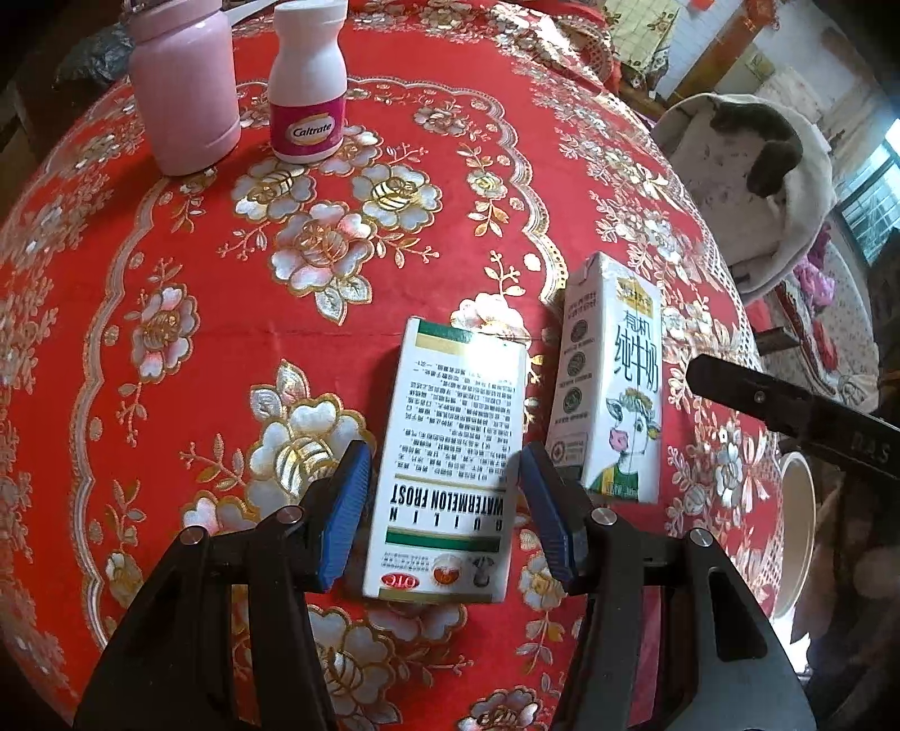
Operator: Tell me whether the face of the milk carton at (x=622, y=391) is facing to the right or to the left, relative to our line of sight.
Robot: To the right.
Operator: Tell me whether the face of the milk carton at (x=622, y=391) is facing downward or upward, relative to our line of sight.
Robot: Upward.
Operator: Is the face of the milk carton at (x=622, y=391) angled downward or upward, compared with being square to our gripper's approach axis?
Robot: Upward.
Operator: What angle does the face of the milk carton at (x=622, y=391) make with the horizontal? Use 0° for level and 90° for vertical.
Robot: 4°.
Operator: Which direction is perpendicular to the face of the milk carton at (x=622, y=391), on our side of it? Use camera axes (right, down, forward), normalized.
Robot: [0.28, -0.29, -0.92]
